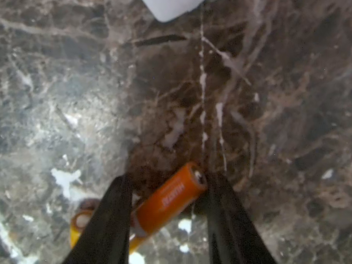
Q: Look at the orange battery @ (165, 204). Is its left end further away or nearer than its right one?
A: Further away
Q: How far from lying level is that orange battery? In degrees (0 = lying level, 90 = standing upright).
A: 4°
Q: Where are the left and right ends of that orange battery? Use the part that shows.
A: (124, 240) and (201, 171)
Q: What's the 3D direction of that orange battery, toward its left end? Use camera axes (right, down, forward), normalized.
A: (-0.72, 0.61, 0.32)
